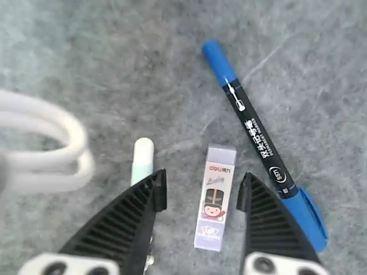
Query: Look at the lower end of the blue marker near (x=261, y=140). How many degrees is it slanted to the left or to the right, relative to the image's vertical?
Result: 29 degrees to the right
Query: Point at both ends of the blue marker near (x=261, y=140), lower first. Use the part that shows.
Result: (x=323, y=250) and (x=206, y=42)
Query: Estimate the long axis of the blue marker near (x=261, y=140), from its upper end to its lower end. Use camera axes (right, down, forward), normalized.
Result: (0.50, 0.86, 0.05)
